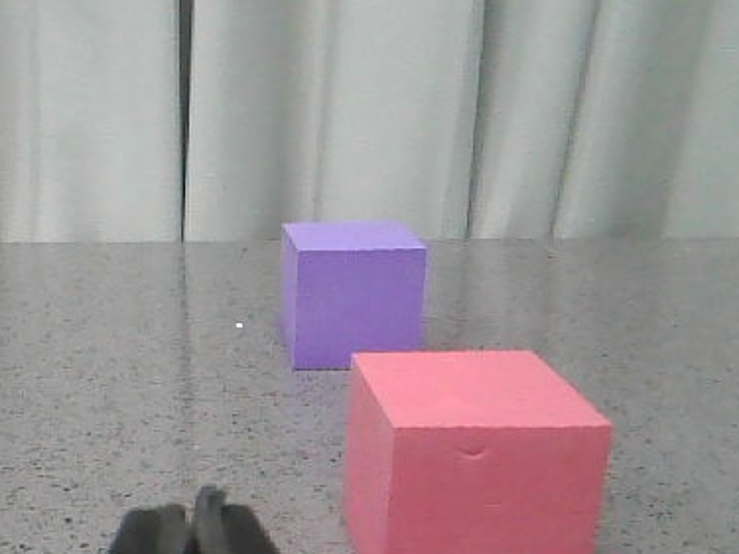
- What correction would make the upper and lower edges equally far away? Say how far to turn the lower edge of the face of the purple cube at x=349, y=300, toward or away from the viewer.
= turn it 18 degrees toward the viewer
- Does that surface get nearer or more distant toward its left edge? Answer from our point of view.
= nearer
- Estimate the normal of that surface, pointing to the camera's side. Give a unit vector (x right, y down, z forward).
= x=0.20, y=0.28, z=-0.94
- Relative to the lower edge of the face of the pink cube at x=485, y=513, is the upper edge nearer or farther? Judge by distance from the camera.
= nearer
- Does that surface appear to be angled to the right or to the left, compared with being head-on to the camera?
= to the right
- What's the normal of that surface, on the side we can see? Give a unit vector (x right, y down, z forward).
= x=0.19, y=0.28, z=-0.94
